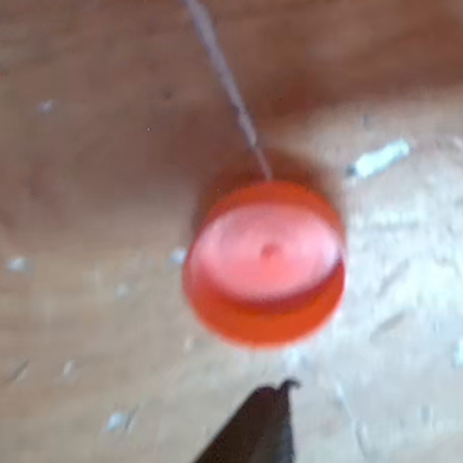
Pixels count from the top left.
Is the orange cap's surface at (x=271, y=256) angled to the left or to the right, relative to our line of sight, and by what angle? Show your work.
Normal (right, down, forward): (-0.12, 0.58, -0.81)
Result: 5 degrees left
